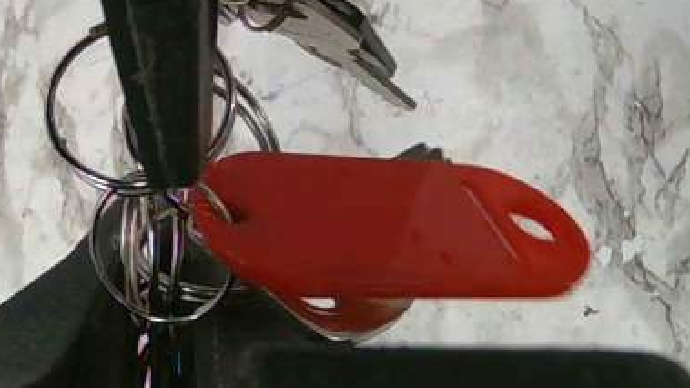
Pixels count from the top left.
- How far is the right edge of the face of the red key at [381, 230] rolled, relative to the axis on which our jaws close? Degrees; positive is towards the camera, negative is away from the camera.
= -1
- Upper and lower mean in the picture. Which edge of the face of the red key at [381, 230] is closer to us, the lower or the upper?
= Lower
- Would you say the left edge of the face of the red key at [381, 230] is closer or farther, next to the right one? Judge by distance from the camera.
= Closer
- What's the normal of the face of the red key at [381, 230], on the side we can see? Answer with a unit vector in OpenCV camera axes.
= (0.14, -0.70, -0.70)
